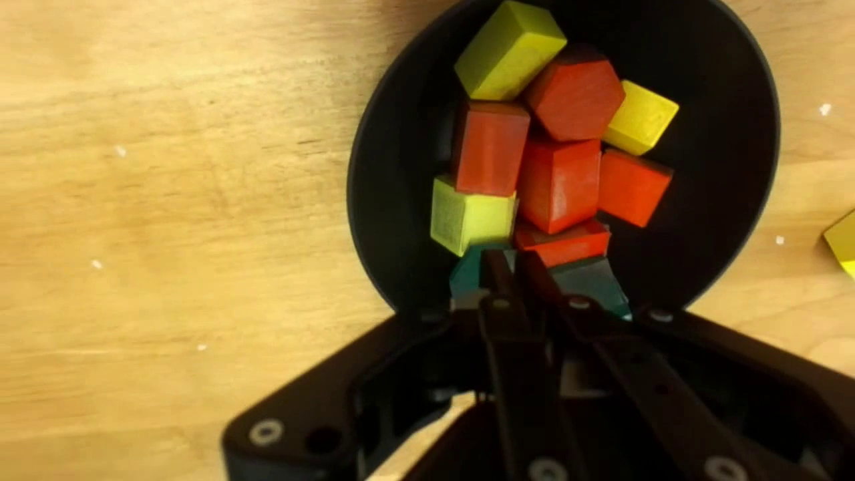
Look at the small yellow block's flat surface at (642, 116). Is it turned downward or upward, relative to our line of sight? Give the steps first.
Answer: Normal (right, down, forward): [-0.31, 0.46, -0.83]
Result: Down.
